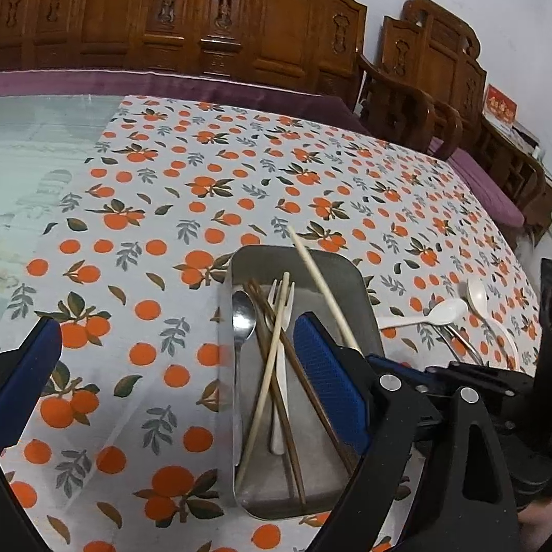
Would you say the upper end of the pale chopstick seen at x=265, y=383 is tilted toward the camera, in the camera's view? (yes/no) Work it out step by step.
Ends: upper x=285, y=271; lower x=235, y=491
Axis, lower to upper (right, down, forward): [0.13, -0.84, 0.53]
Result: no

